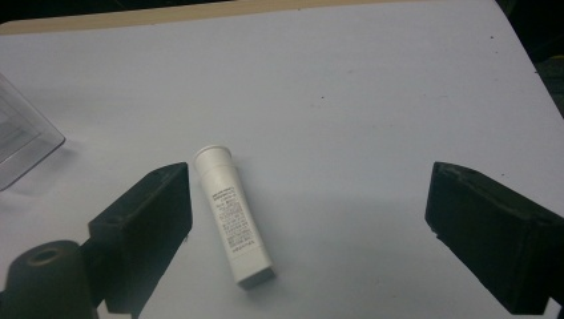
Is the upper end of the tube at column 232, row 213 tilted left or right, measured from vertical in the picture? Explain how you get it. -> Ends: upper column 208, row 147; lower column 258, row 284
Result: Left
